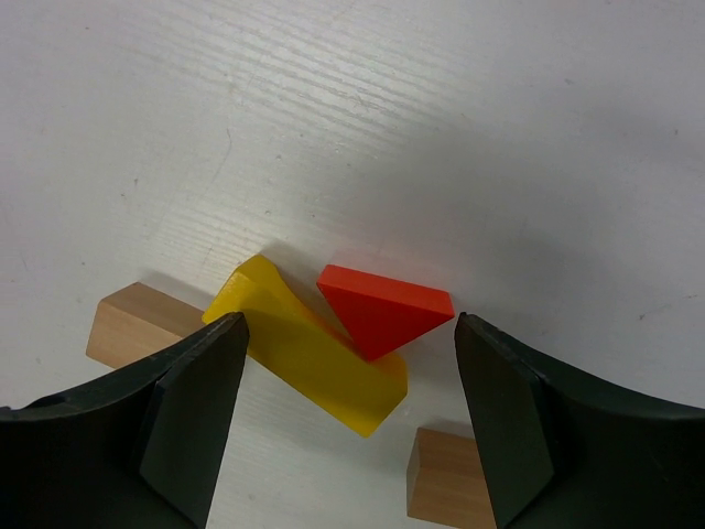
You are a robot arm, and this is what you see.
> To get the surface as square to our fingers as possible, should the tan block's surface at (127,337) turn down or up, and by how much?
Turn it down by 36°.
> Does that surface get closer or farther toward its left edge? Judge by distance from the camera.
Farther.
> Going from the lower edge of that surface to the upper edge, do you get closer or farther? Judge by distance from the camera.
Closer.
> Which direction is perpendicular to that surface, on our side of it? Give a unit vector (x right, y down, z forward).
(-0.08, 0.22, -0.97)
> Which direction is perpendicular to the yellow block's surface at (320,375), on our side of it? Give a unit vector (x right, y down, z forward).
(-0.07, 0.23, -0.97)
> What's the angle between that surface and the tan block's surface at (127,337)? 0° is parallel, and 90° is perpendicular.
1°.
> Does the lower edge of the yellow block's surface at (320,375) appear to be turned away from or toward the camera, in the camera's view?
Away.
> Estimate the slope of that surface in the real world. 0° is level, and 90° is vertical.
2°.
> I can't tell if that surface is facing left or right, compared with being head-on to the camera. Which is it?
Left.
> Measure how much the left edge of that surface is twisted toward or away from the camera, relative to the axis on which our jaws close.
Away by 4°.
